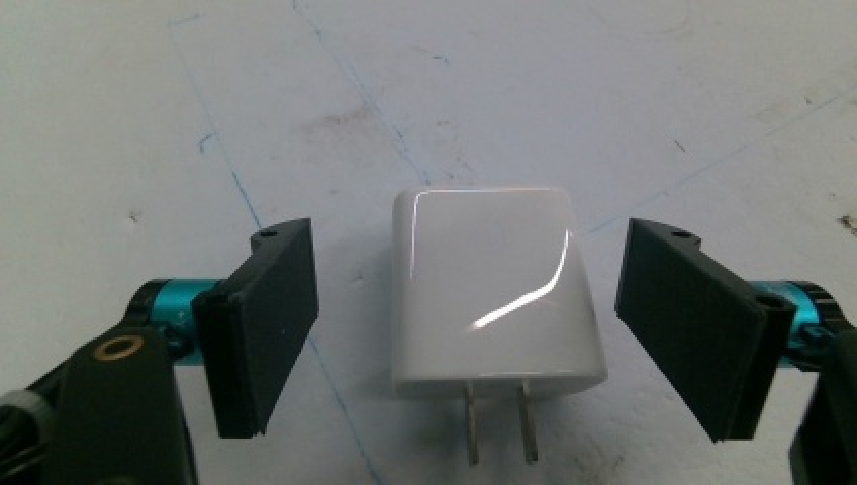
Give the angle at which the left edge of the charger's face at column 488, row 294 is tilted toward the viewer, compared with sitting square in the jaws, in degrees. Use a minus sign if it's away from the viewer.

1

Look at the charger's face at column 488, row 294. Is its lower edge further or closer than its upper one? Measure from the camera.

closer

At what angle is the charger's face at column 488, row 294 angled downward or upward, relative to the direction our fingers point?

45 degrees up

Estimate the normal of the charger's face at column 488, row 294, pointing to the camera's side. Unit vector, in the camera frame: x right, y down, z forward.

[0.02, -0.45, -0.89]

